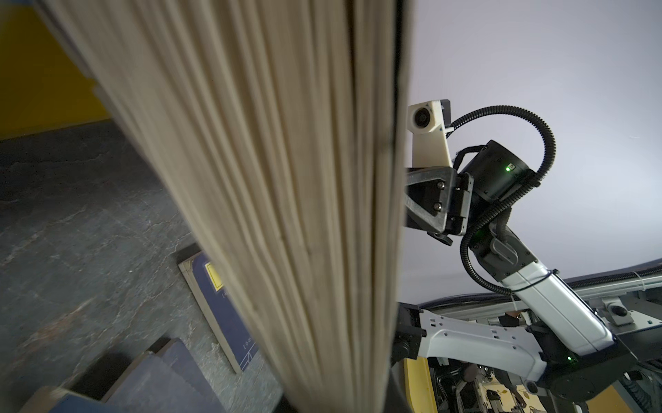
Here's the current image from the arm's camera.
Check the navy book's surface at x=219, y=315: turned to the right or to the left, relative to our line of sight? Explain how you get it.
Normal (right, down, forward): x=0.87, y=-0.29, z=-0.39
Result: right
